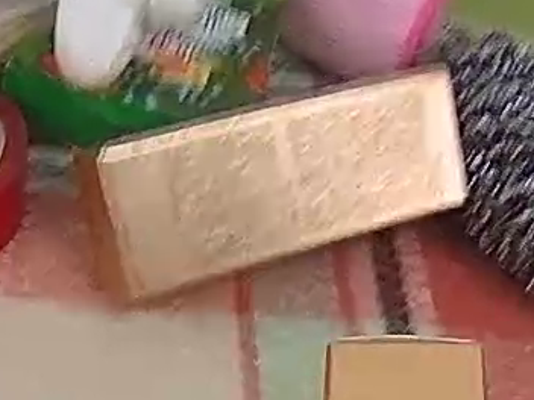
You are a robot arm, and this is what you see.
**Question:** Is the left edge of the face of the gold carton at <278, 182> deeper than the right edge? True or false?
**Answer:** false

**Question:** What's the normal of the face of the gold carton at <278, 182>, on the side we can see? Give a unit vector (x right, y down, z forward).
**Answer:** [0.41, 0.05, -0.91]

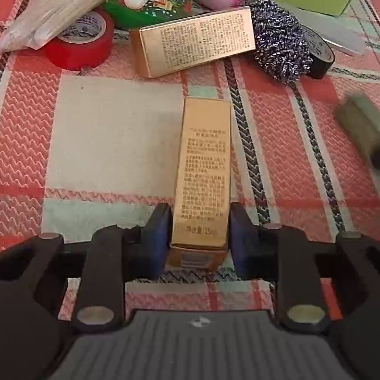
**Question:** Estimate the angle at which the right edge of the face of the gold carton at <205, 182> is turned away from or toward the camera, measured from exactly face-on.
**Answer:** 4° away

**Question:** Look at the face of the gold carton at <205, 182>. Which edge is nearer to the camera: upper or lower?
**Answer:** lower

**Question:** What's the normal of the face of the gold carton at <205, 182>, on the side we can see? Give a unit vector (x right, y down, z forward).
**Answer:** [0.02, -0.44, -0.90]

